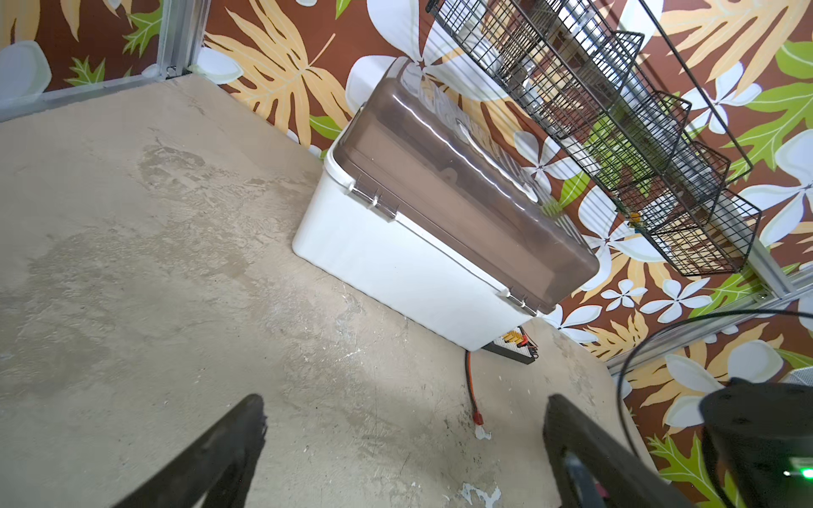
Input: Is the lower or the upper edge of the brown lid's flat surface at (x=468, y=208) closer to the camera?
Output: upper
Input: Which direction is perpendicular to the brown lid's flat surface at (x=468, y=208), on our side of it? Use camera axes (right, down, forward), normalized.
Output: [-0.03, 0.57, -0.82]
